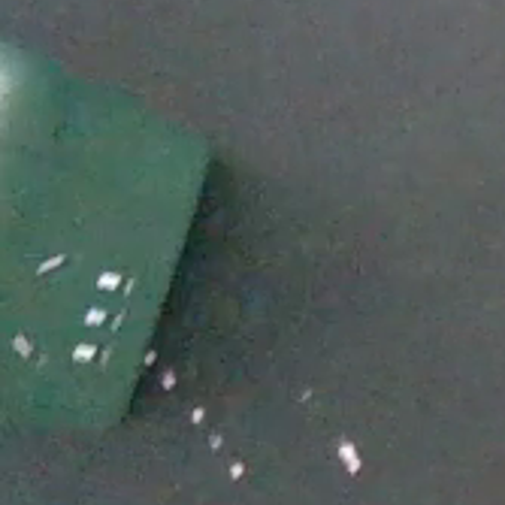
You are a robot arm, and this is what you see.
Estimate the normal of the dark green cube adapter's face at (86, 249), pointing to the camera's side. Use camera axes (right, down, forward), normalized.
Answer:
(0.83, 0.25, -0.50)
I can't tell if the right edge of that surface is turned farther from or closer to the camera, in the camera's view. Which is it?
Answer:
Farther from the camera.
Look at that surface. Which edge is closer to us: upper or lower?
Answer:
The upper edge.
